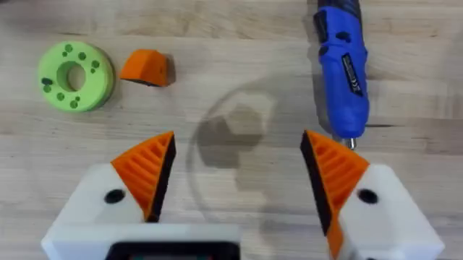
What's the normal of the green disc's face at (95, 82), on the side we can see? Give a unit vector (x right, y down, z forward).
x=-0.05, y=0.08, z=-1.00
